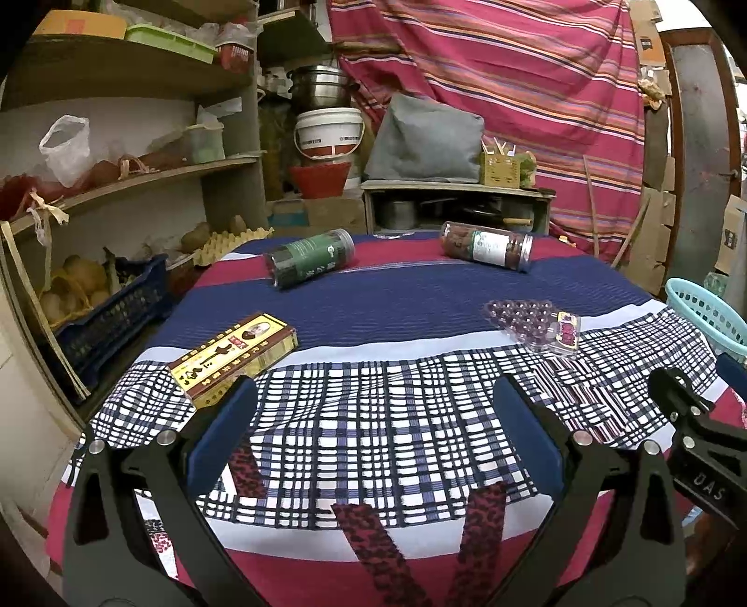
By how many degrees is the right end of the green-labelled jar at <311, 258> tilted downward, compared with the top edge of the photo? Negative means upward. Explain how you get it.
Ends: right <353, 241>; left <270, 275>
Result: -22
